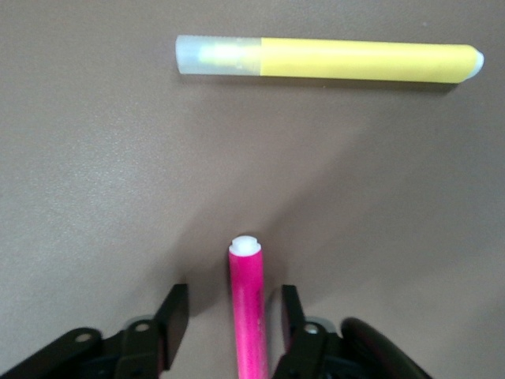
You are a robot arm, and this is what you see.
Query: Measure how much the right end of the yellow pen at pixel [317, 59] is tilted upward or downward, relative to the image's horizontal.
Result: 2 degrees down.
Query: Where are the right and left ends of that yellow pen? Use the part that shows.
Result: [482, 65] and [176, 54]
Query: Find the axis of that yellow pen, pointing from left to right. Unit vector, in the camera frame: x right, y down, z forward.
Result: (1.00, 0.01, 0.05)
